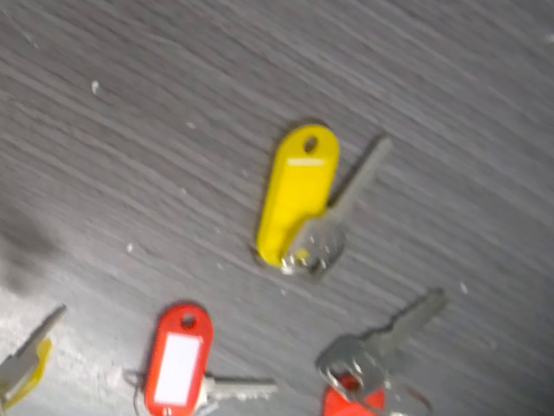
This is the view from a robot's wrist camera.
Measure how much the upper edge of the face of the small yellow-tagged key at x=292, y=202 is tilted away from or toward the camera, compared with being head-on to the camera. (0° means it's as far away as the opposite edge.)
toward by 16 degrees

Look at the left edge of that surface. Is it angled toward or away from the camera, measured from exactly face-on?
toward

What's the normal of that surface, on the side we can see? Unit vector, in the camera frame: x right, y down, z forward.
x=0.55, y=0.23, z=-0.80

